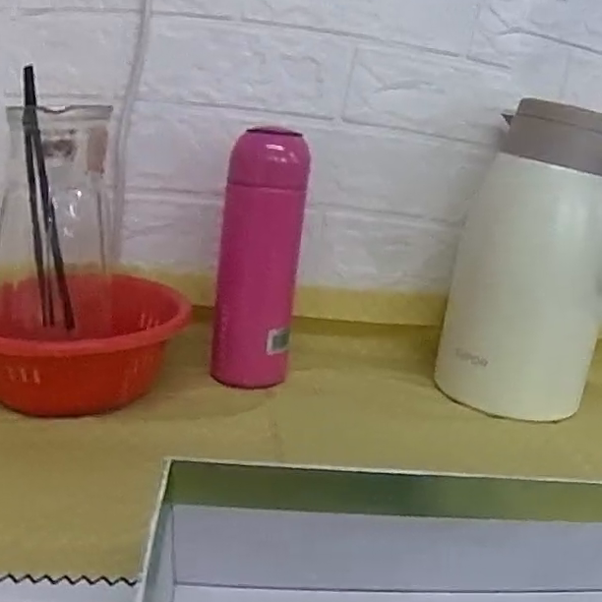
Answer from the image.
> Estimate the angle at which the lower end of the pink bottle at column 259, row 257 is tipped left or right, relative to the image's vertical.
8 deg left
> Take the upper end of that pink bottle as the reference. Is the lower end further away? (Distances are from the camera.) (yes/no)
Yes
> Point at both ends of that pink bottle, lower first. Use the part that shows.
column 244, row 387 and column 279, row 128
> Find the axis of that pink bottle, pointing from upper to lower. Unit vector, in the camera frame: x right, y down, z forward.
x=-0.13, y=0.96, z=0.24
